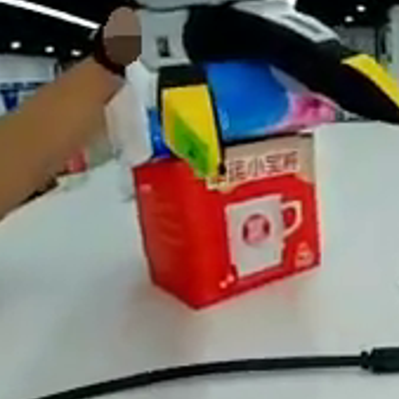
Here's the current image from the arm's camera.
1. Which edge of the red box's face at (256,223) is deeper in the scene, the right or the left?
Right
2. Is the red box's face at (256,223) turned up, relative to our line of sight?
No
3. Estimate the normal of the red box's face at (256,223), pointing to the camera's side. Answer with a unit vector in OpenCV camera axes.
(0.44, 0.10, -0.89)
